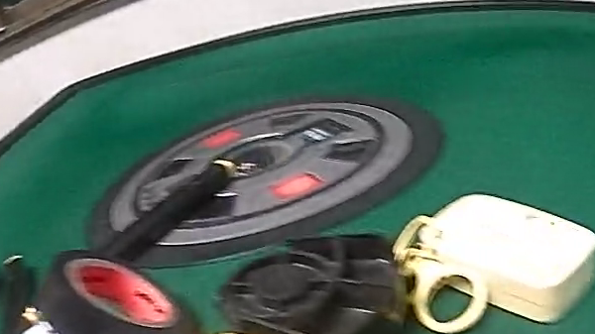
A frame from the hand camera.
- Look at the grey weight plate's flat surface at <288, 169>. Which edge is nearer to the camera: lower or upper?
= The lower edge.
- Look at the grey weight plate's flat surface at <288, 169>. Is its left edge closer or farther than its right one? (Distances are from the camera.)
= Farther.
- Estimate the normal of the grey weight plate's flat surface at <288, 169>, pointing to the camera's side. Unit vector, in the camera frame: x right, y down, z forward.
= x=-0.26, y=-0.88, z=-0.39
